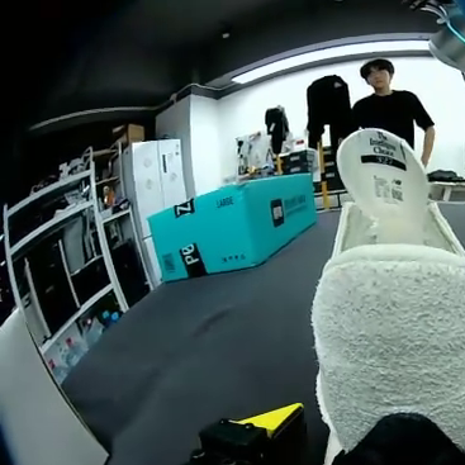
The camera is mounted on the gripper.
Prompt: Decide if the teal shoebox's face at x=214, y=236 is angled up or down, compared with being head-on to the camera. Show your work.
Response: Normal (right, down, forward): [-0.52, 0.26, -0.82]
Result: down

